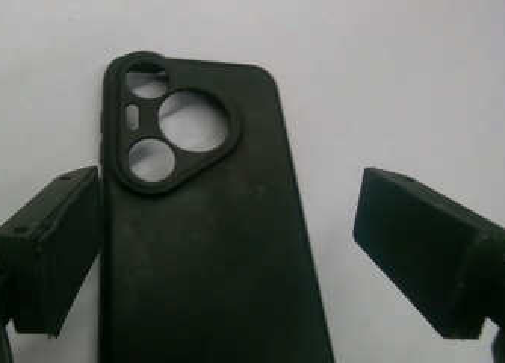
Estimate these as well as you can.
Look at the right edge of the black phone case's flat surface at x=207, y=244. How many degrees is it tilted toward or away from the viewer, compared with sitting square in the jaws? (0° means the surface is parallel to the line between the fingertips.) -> 10° away from the viewer.
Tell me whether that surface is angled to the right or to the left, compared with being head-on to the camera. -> To the right.
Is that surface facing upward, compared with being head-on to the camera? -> Yes.
